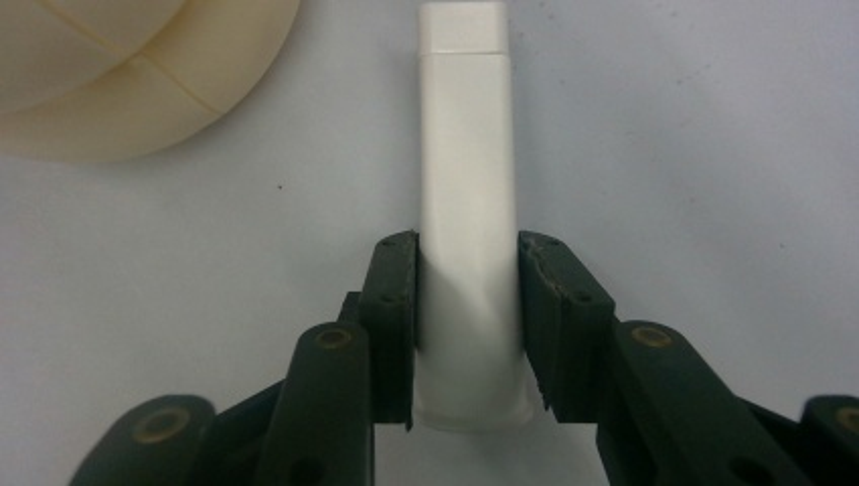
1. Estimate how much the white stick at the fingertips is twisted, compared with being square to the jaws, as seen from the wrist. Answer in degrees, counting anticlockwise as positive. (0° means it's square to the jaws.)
3
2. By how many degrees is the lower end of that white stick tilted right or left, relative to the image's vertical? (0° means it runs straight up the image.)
right by 2°
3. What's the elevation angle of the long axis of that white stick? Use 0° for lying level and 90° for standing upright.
2°
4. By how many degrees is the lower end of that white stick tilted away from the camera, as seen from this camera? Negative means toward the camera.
1
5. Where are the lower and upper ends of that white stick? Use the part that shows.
x=472, y=430 and x=457, y=1
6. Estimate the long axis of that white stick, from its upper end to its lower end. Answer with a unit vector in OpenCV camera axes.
(0.04, 1.00, 0.07)
